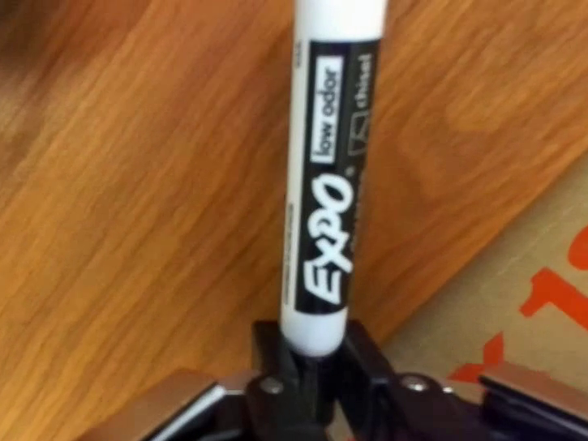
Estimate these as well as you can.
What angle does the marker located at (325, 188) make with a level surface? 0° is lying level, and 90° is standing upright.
7°
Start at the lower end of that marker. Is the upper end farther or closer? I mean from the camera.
Closer
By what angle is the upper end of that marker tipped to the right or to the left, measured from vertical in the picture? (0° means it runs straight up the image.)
4° to the right
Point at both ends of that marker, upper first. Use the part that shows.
(338, 0) and (313, 356)
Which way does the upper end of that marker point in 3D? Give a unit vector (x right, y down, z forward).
x=0.03, y=-0.89, z=-0.45
